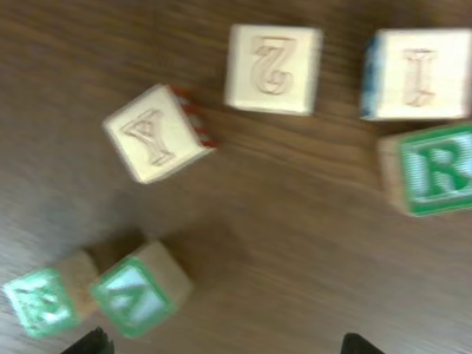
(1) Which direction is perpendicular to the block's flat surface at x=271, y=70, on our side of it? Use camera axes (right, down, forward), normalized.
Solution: [-0.20, 0.16, -0.97]
